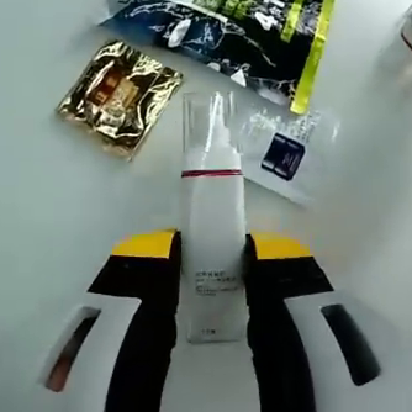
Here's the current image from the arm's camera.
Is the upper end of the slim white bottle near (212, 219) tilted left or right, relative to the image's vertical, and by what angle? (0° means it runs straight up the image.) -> 2 degrees left
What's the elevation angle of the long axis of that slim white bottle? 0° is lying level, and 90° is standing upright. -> 6 degrees
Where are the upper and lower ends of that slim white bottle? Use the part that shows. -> (206, 93) and (216, 342)
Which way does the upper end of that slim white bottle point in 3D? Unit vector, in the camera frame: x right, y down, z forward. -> [-0.04, -1.00, 0.02]
